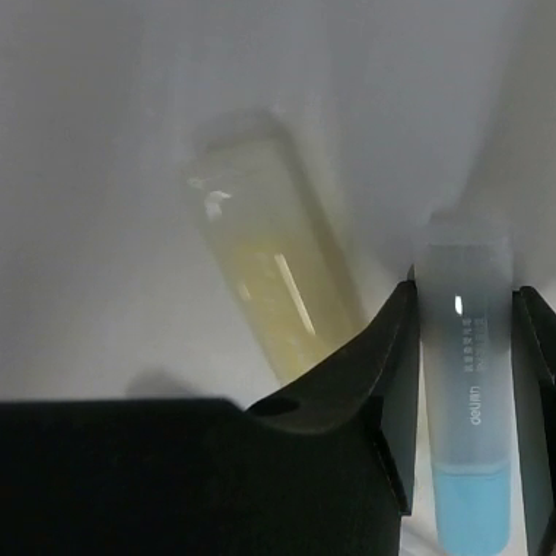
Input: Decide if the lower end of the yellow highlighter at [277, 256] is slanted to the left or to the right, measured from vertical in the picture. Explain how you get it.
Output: Ends: lower [323, 366]; upper [230, 144]
Result: right
